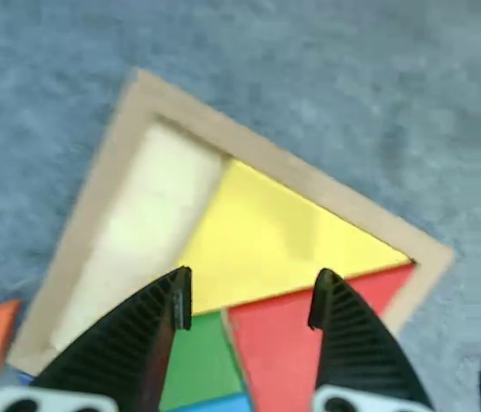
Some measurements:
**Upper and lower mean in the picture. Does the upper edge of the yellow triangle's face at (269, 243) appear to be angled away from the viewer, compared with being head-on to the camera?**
no

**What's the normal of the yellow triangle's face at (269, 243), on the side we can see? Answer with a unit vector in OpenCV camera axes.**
(0.05, 0.27, -0.96)

